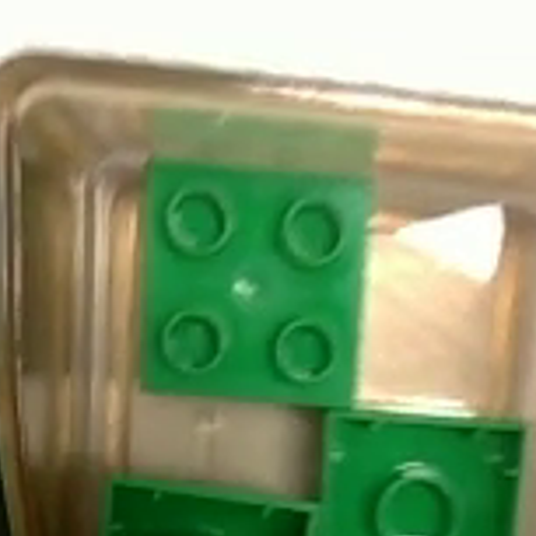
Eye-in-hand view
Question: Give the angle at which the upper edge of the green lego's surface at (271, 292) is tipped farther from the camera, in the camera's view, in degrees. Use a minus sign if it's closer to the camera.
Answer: -2

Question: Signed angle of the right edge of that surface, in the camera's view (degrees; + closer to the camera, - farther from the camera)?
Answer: -2

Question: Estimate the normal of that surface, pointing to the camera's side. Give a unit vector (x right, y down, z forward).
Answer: (0.04, 0.02, -1.00)

